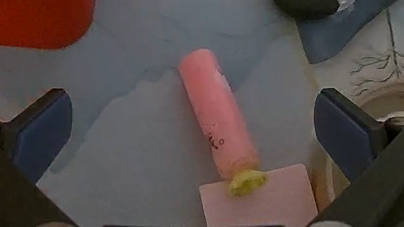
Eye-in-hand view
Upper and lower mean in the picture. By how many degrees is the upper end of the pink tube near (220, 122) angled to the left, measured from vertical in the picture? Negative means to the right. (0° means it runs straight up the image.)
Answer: 21
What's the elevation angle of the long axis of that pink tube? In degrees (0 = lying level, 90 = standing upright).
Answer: 8 degrees.
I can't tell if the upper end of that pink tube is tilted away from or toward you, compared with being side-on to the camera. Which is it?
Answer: Away from me.
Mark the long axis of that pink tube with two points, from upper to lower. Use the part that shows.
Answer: (193, 51) and (248, 192)
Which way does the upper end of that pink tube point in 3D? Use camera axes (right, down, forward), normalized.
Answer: (-0.31, -0.86, 0.41)
